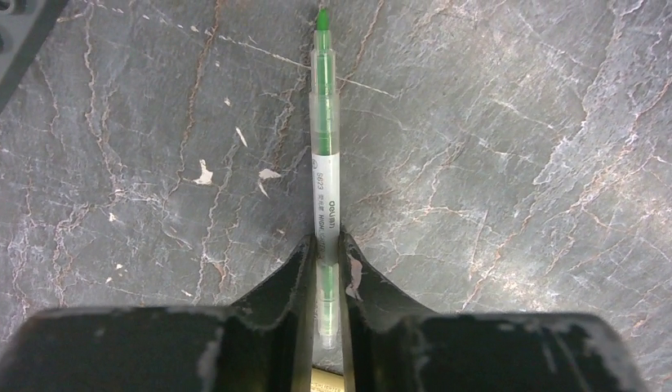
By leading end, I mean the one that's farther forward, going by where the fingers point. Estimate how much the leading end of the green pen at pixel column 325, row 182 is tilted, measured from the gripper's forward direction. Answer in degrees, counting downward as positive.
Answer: -66
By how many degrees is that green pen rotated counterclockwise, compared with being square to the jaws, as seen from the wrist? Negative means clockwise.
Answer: 0
